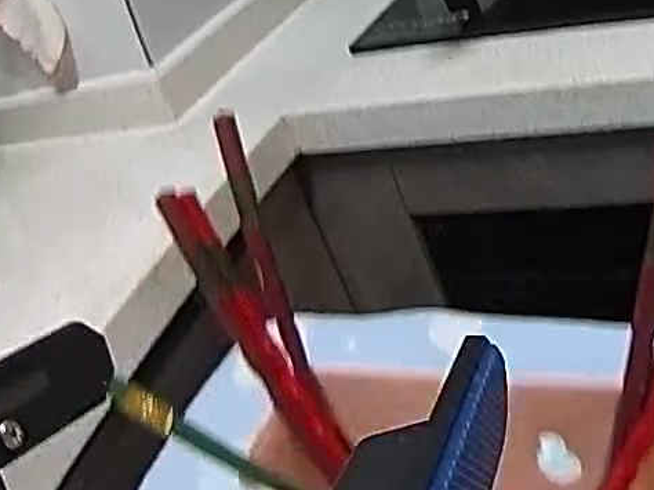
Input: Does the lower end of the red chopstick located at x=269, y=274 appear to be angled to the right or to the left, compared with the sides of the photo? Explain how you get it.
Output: Ends: lower x=328, y=432; upper x=220, y=112
Result: right
